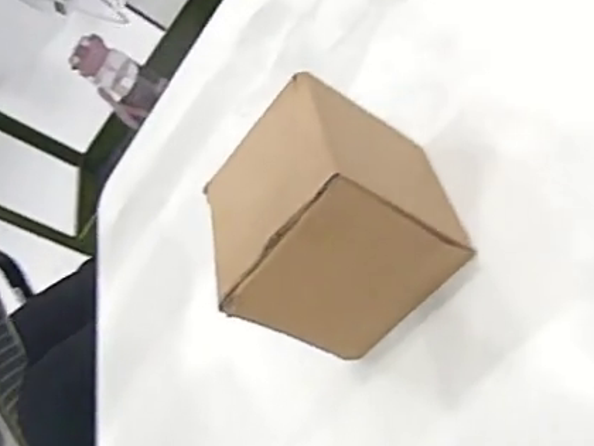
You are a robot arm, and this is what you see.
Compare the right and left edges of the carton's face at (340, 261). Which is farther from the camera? Right
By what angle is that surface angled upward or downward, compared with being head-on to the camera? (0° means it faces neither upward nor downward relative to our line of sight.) 41 degrees down
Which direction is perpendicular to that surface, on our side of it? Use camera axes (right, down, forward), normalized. x=0.10, y=0.61, z=-0.79
